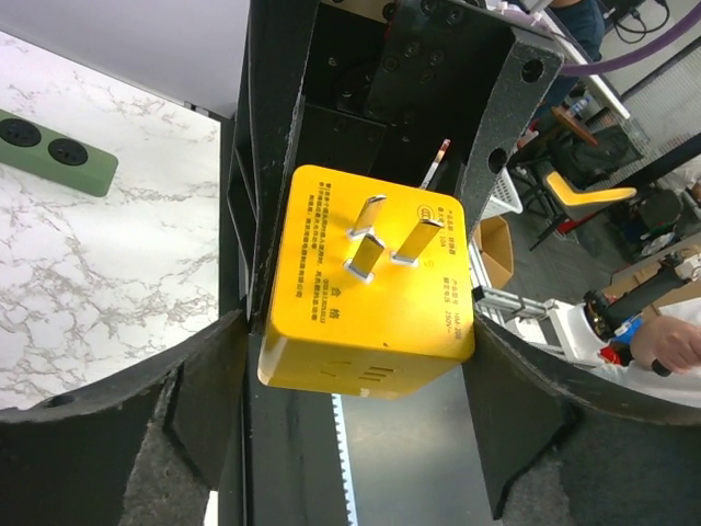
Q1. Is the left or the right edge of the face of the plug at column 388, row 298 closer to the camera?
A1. the left edge

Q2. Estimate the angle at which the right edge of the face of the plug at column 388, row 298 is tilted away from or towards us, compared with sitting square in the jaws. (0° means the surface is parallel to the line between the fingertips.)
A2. away from us by 16 deg

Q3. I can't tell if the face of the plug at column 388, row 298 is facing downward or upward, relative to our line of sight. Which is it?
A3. upward

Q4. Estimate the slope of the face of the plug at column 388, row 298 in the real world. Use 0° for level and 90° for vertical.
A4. 24 deg

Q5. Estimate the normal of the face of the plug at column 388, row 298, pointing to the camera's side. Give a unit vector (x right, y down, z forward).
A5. [0.25, -0.46, -0.85]

